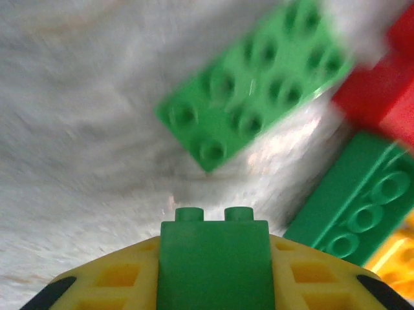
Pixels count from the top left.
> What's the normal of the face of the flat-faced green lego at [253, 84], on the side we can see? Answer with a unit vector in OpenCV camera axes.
(0.10, 0.34, -0.93)
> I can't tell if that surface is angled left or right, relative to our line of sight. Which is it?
Right.
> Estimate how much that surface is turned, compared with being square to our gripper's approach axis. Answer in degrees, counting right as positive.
7
